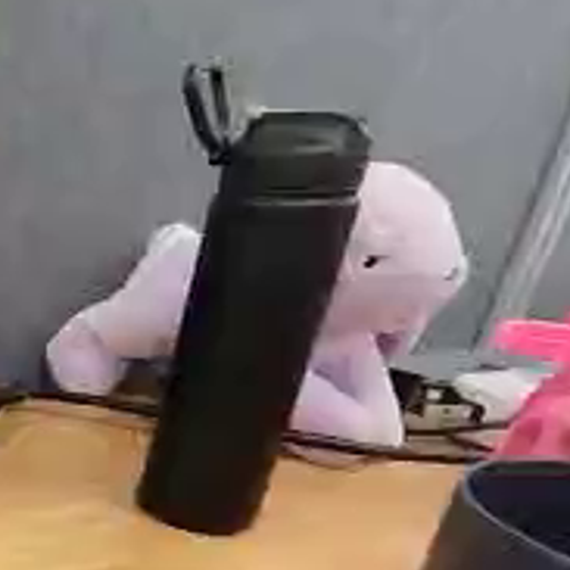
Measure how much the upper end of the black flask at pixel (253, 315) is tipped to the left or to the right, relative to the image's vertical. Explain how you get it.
Ends: upper (319, 58); lower (193, 531)
Result: 15 degrees to the right

